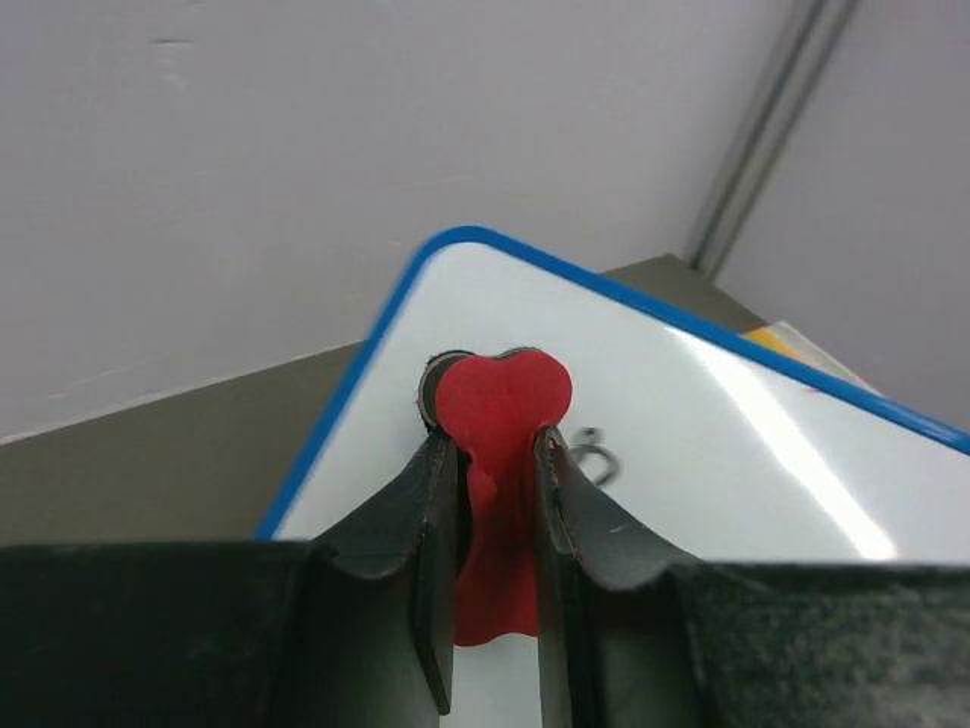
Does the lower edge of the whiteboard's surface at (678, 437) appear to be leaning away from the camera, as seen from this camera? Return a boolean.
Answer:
False
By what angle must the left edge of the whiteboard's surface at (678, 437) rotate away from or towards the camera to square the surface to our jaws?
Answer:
Turn it towards the camera by 4°.
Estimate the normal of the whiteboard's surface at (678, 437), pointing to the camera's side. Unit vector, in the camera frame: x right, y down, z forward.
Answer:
x=-0.10, y=-0.31, z=-0.95
